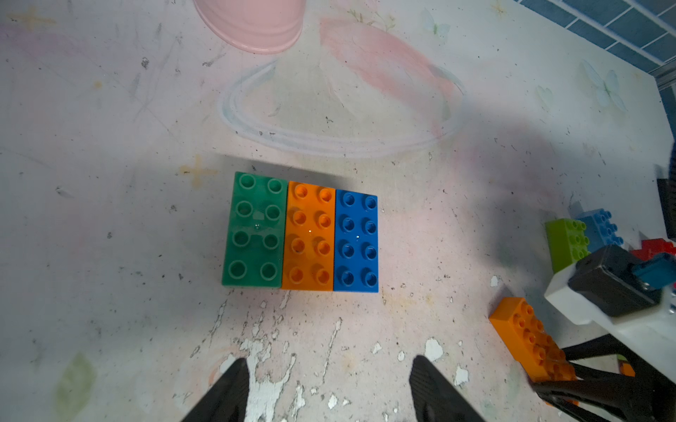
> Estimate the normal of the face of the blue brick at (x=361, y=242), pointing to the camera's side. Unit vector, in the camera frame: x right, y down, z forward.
[0.34, -0.26, -0.90]
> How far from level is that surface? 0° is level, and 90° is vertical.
0°
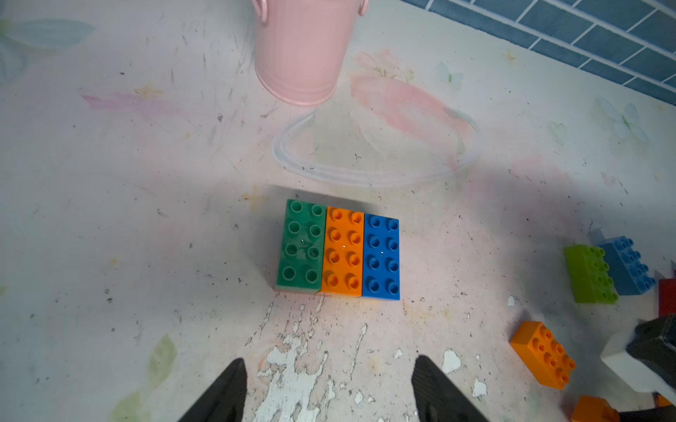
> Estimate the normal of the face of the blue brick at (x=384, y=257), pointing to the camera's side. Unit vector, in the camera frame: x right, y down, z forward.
[0.28, -0.34, -0.90]
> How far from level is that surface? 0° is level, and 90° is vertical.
1°
